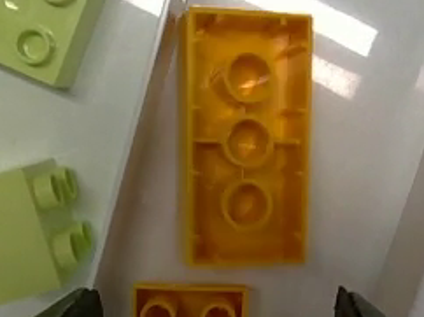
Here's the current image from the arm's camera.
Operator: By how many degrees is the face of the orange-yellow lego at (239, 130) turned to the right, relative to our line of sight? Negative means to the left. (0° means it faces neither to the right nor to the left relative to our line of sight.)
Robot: 3
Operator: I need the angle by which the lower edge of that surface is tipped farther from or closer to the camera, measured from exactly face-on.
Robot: farther by 1°
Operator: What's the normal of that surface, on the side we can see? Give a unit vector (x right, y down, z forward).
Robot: x=0.02, y=0.06, z=-1.00
